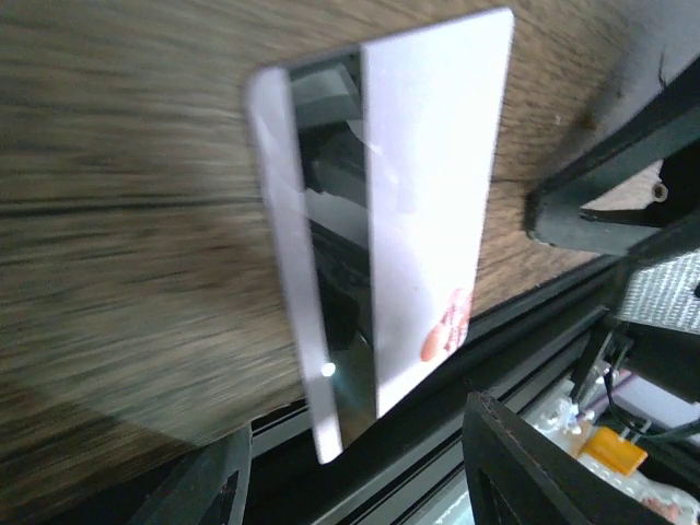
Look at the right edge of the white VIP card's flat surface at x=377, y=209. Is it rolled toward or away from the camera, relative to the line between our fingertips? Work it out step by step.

Normal (right, down, forward): x=0.67, y=0.41, z=-0.61
Line between the fingertips: x=1.00, y=-0.01, z=-0.02
Result: Away from the camera

